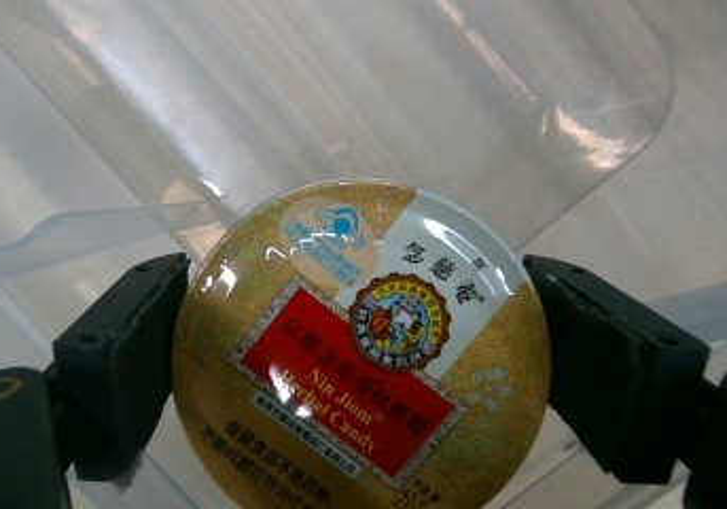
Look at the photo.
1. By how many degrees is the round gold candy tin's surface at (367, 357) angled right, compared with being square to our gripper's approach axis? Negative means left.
-2
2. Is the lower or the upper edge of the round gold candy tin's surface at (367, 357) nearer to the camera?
The upper edge
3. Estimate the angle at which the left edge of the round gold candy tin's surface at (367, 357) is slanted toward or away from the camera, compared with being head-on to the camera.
6° toward the camera
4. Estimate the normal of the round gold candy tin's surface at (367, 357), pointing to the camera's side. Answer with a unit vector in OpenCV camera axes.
(0.09, 0.07, -0.99)
